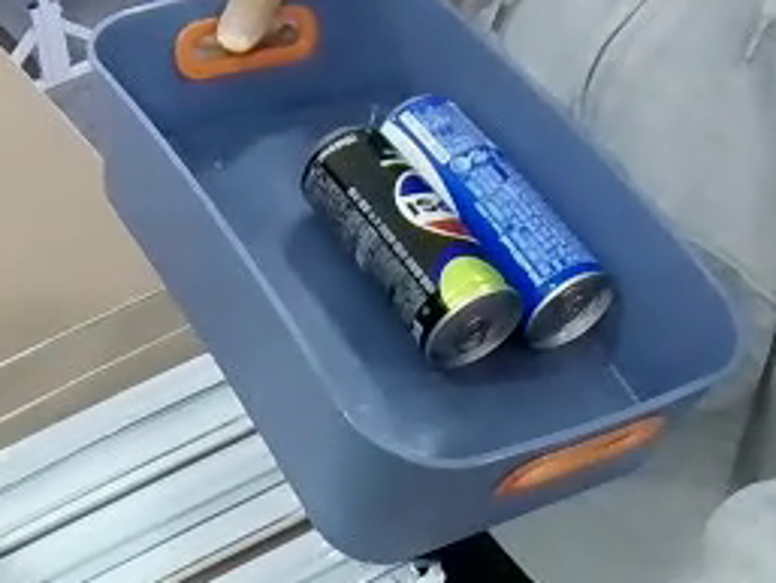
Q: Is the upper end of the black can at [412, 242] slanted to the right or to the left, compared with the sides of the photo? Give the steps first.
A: Ends: upper [324, 140]; lower [494, 348]
Result: left
